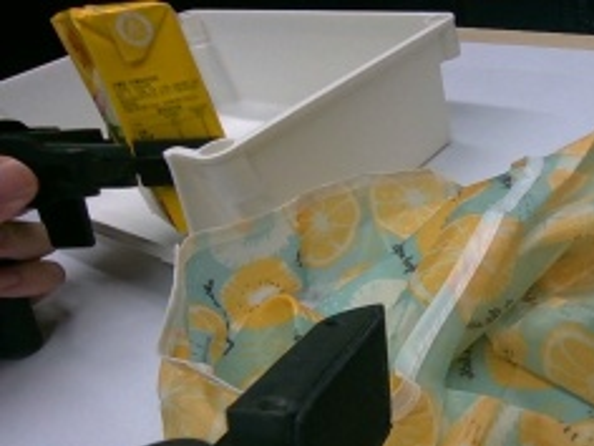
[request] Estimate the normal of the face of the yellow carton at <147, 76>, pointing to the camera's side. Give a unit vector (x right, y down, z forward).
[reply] (0.27, 0.22, -0.94)
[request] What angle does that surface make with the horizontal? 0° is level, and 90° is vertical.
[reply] 80°
